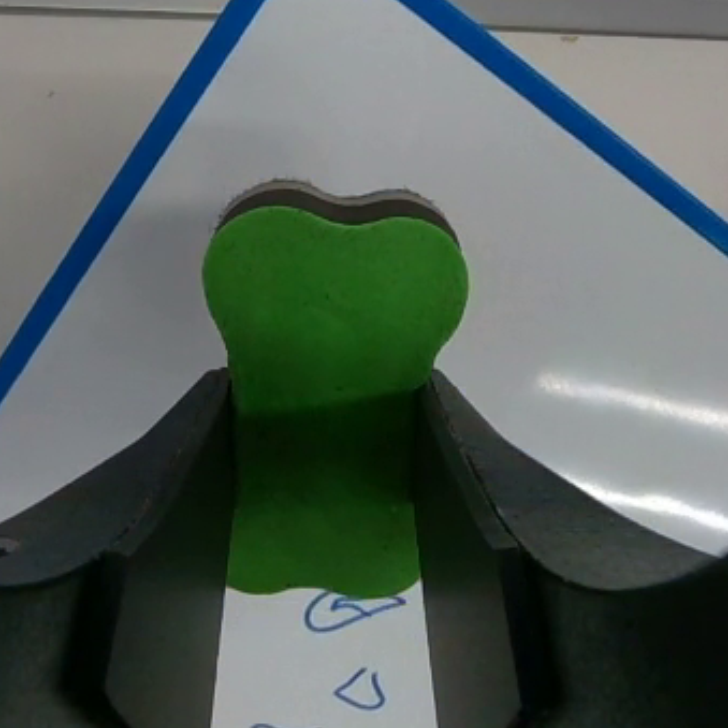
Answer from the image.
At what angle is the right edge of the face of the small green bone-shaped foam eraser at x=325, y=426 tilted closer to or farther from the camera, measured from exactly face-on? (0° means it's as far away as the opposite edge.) Farther by 1°.
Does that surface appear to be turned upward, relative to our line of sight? No.
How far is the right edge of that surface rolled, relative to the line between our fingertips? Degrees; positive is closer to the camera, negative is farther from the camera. -2
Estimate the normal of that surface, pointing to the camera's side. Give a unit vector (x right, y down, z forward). (0.06, 0.44, -0.89)
